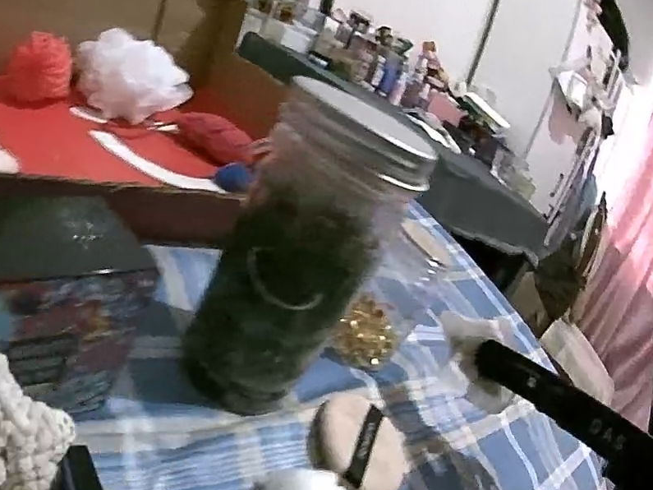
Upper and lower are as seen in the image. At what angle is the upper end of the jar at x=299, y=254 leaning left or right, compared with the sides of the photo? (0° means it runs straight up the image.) right by 26 degrees
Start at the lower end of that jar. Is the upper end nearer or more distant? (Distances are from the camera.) nearer
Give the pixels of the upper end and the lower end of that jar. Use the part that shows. x=365, y=99 and x=216, y=402
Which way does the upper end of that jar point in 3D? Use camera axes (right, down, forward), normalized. (0.46, -0.82, -0.35)
